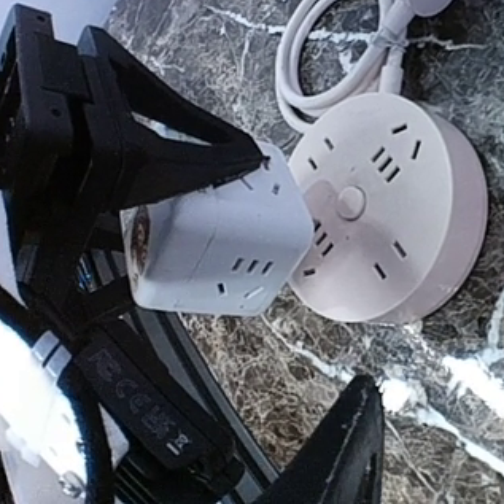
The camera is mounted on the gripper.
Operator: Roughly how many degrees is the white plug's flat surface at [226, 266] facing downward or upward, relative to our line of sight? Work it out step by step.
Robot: Normal (right, down, forward): [0.26, 0.74, -0.62]
Result: downward by 51°
